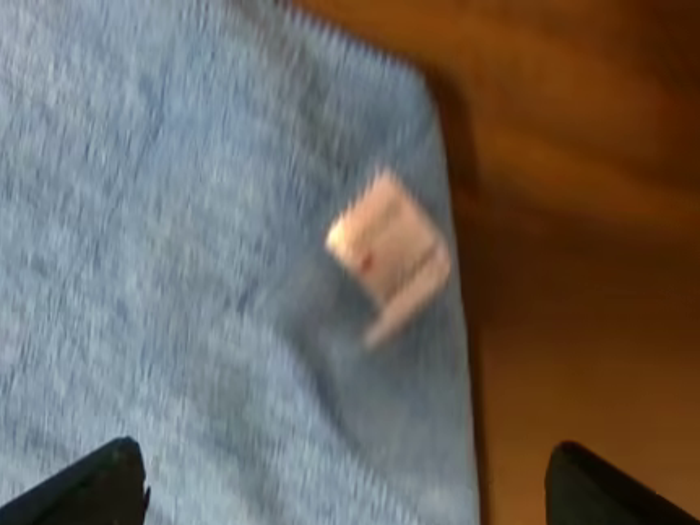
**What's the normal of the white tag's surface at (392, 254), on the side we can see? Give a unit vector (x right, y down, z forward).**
[-0.06, 0.00, -1.00]

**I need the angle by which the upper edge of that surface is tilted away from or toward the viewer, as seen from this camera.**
away by 1°

